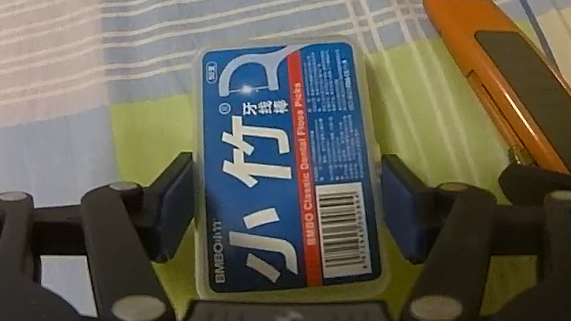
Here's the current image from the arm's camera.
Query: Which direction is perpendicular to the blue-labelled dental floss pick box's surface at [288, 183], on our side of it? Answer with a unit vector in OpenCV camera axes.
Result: (-0.03, -0.25, -0.97)
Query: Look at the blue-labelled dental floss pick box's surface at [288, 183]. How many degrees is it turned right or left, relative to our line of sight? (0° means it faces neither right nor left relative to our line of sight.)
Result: 2° left
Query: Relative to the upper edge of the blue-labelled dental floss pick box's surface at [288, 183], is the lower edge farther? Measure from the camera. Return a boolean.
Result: False
